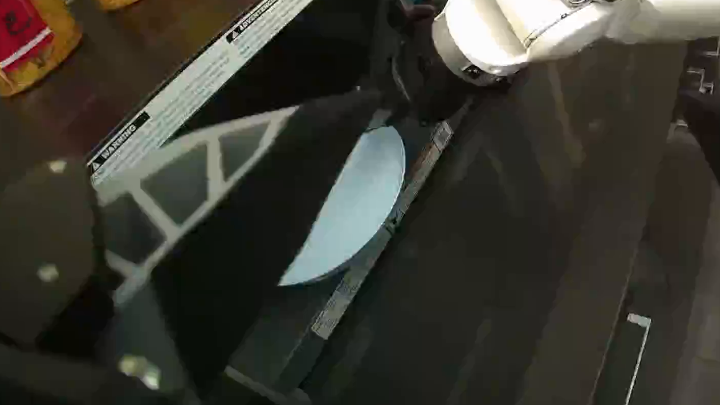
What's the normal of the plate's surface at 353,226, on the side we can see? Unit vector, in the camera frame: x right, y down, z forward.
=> (-0.57, -0.55, -0.61)
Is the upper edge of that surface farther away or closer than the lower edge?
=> farther away
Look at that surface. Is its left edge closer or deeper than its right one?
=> deeper
